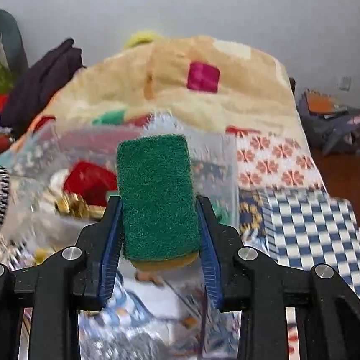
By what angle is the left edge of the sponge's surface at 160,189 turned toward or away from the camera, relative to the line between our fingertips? Away from the camera by 9°
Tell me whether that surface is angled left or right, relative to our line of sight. Left
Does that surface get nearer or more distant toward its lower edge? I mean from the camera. Nearer
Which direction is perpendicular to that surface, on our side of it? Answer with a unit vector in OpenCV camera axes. [-0.08, -0.44, -0.90]
